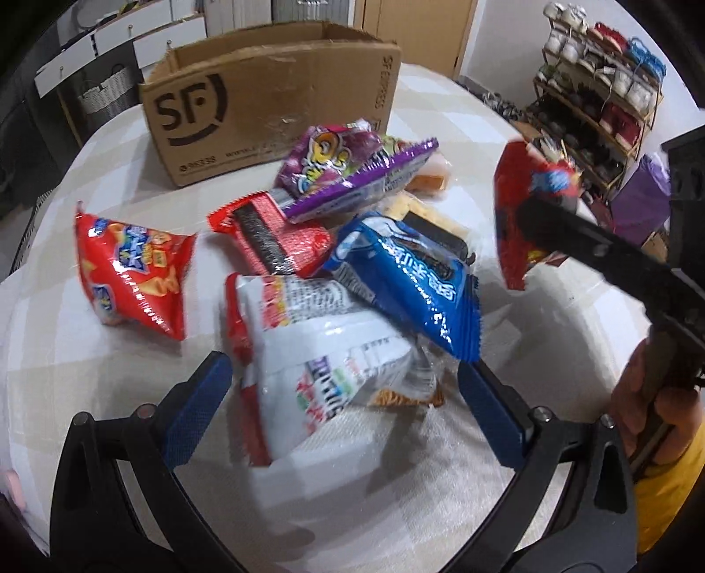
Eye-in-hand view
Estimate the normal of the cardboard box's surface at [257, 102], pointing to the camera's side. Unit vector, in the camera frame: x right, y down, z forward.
[0.38, 0.88, -0.29]
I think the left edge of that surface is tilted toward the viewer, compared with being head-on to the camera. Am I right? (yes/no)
yes
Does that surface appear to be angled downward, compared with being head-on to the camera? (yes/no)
yes
